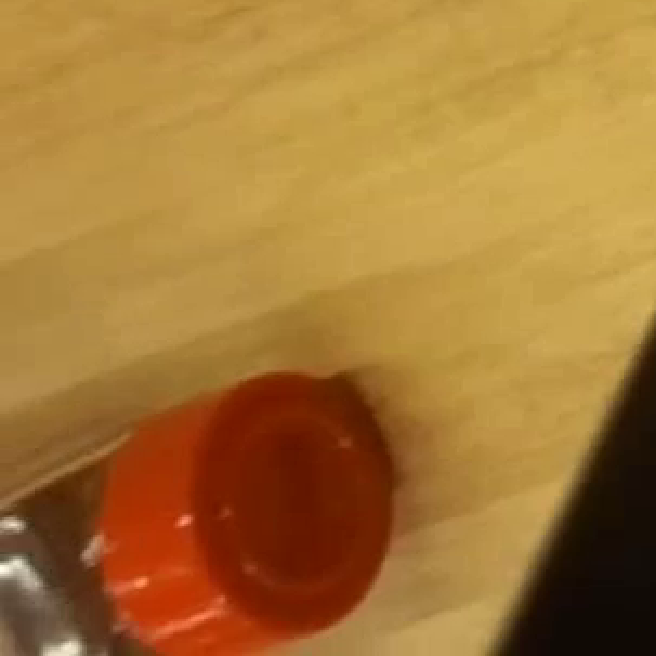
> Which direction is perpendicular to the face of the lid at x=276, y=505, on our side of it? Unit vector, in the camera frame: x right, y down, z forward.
(0.69, -0.27, -0.67)
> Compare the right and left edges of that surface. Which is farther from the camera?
The right edge
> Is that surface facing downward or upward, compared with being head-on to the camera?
Upward
